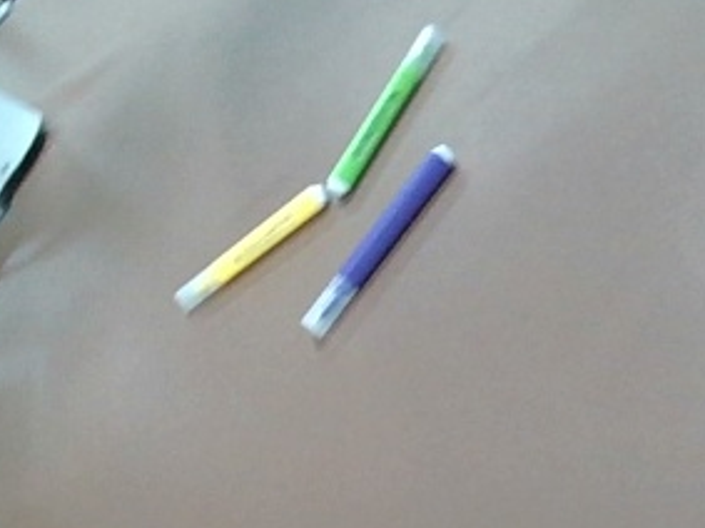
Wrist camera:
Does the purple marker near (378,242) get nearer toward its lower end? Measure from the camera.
Yes.
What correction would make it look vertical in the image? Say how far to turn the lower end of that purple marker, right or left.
Turn it 37° right.
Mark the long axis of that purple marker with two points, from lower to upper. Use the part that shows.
(309,333) and (450,148)
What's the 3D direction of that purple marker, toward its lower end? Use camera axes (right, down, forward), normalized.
[-0.61, 0.78, -0.12]
